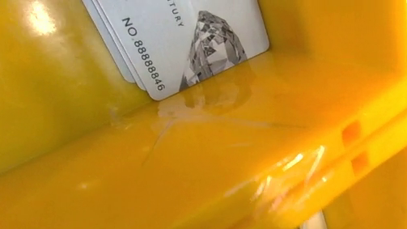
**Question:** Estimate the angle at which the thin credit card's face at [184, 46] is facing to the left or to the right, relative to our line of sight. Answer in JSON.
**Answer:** {"direction": "right", "degrees": 18}

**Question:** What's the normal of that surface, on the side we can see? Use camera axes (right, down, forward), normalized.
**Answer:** (0.34, 0.20, -0.92)

